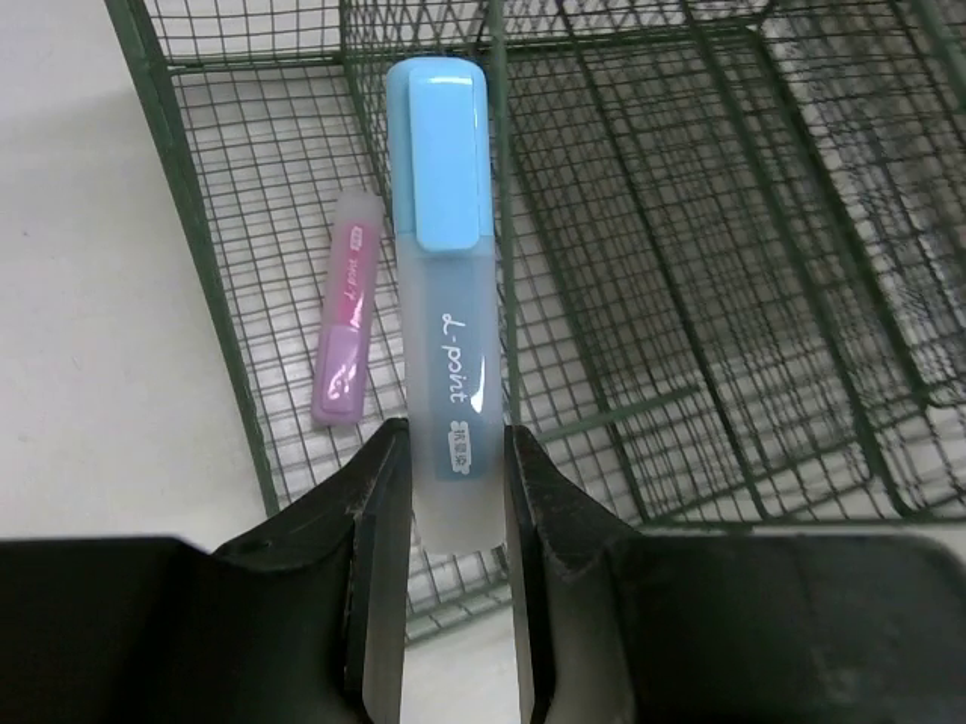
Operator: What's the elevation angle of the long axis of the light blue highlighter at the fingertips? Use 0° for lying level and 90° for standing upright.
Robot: 21°
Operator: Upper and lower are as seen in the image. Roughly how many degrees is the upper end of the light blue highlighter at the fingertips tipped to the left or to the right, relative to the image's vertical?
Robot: 4° left
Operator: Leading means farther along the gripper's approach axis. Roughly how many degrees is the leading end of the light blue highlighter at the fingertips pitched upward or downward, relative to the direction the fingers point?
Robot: 47° up
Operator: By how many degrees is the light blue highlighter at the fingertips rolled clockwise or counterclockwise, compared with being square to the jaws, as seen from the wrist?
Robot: 4° CCW
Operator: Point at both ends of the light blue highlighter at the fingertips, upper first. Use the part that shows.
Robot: column 431, row 57 and column 462, row 554
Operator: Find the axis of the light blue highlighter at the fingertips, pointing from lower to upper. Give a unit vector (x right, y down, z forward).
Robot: (-0.05, -0.99, -0.12)
